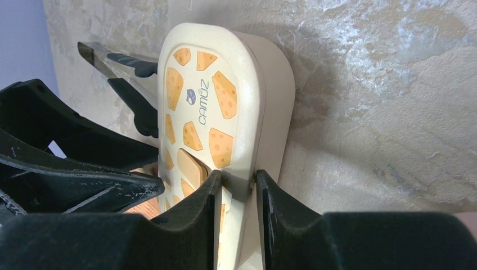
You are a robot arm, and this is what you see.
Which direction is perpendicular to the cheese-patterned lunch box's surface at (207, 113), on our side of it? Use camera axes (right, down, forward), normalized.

(-0.70, 0.19, -0.69)

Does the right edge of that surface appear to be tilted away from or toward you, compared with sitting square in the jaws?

toward me

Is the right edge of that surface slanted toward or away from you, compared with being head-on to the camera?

toward me

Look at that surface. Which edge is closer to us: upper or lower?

the upper edge

